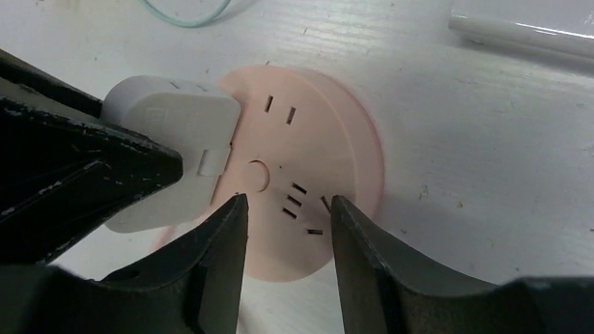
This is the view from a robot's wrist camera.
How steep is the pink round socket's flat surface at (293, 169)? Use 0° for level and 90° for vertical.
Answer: 1°
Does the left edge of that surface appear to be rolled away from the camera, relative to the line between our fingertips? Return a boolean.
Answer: true
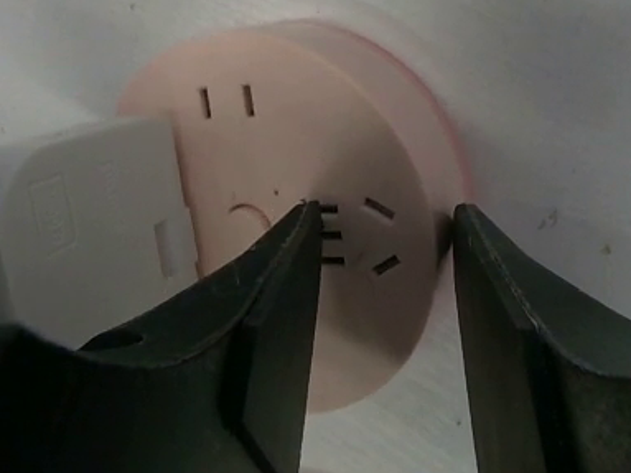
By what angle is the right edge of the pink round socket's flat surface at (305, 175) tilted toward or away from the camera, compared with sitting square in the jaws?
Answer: 22° toward
